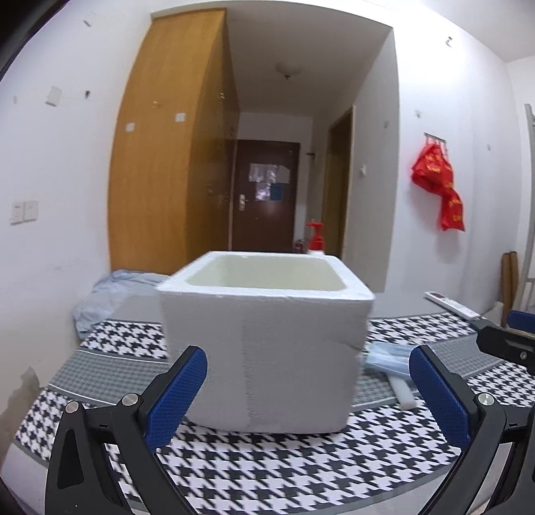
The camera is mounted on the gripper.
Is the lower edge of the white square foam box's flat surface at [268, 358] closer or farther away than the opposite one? Farther away.
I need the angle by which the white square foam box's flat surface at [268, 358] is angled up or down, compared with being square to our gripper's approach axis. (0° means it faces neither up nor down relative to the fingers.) 0°.
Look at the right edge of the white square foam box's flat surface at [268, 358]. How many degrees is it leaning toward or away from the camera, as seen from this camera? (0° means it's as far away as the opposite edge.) Toward the camera by 3°.
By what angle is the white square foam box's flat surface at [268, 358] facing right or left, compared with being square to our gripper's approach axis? Right by 5°.
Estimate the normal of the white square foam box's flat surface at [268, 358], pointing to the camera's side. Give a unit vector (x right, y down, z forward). x=-0.06, y=0.20, z=-0.98
